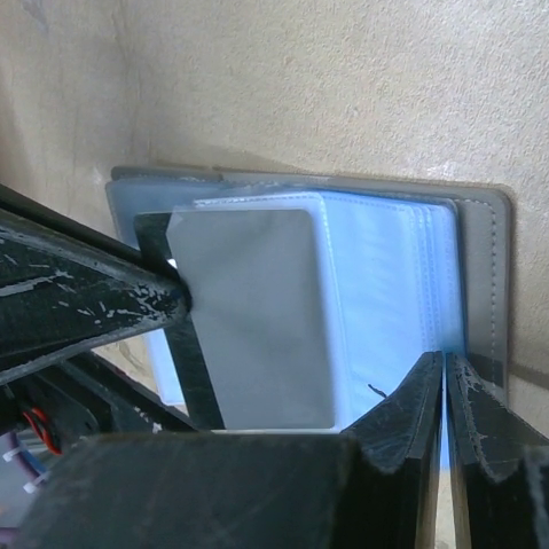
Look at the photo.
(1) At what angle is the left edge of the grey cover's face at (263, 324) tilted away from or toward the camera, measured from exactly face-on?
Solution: away by 18°
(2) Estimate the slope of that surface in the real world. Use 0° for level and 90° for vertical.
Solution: 29°
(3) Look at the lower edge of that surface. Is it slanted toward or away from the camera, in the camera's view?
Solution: away
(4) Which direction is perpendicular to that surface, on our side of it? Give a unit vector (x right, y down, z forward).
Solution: (-0.26, 0.36, -0.89)
